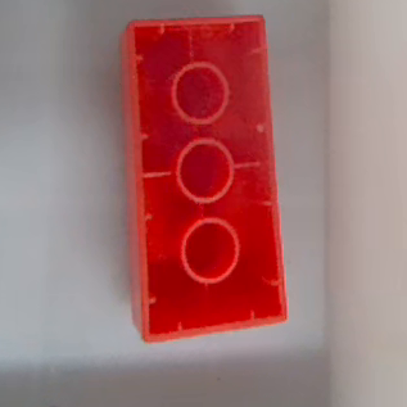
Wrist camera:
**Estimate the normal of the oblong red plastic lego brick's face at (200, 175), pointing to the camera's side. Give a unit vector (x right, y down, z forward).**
(0.14, 0.03, -0.99)

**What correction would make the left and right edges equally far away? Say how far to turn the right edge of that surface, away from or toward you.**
turn it 8° toward me

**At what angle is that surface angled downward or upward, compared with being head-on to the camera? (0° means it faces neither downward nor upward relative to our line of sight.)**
0°

